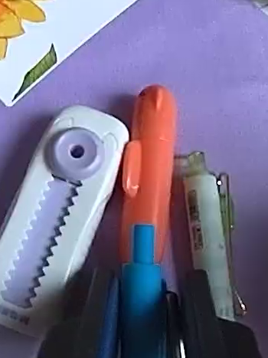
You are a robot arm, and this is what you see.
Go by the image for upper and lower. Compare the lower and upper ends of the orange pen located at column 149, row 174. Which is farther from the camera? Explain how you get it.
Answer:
Ends: upper column 155, row 85; lower column 143, row 264
Axis, lower to upper (right, down, forward): [0.07, -0.96, 0.29]
Result: Upper.
